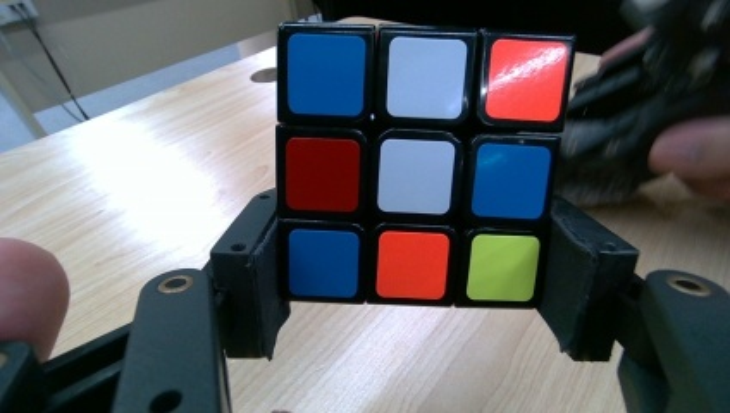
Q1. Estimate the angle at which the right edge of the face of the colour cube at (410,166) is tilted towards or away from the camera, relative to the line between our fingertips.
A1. towards by 2 degrees

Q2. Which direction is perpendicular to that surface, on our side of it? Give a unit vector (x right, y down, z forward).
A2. [-0.03, 0.19, -0.98]

